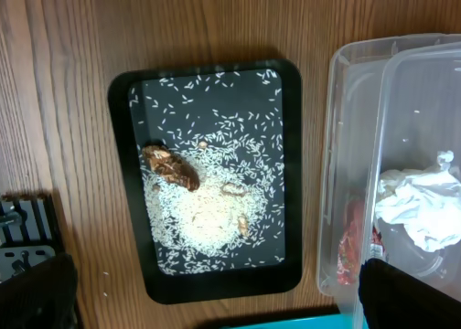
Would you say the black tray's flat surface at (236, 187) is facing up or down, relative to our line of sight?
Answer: down
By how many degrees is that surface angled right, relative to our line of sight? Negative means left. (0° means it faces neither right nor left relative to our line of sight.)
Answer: 7
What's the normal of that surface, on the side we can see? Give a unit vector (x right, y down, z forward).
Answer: [0.09, 0.31, -0.95]
